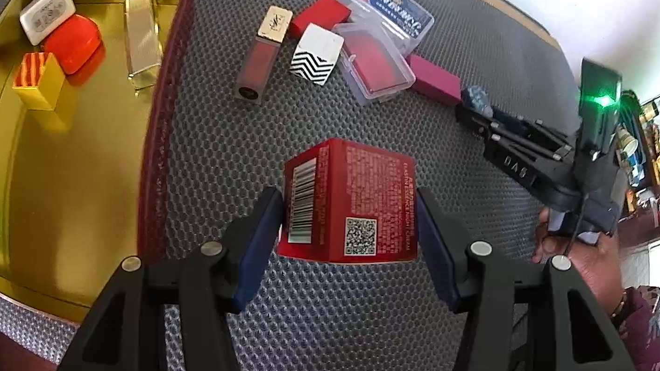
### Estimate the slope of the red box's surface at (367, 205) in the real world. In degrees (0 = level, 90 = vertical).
7 degrees

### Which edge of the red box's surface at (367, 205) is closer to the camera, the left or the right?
Left

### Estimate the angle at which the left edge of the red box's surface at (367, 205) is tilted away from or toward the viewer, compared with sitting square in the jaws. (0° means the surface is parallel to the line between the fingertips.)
28 degrees toward

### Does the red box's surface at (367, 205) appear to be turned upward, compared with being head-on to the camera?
Yes

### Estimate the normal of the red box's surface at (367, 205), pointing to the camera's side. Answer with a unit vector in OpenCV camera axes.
(0.43, -0.18, -0.88)

